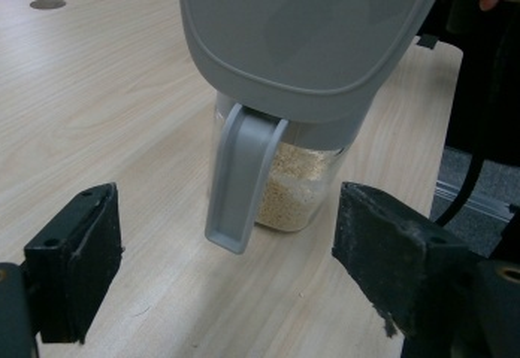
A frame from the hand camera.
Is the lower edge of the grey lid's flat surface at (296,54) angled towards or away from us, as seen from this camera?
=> Away
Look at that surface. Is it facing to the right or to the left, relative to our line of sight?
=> Left
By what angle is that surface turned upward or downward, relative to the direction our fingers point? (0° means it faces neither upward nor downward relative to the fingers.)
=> 20 deg down
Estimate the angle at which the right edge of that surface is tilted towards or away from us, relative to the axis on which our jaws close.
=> 27 deg towards
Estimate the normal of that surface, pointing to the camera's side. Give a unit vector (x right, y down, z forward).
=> x=-0.32, y=0.55, z=-0.78
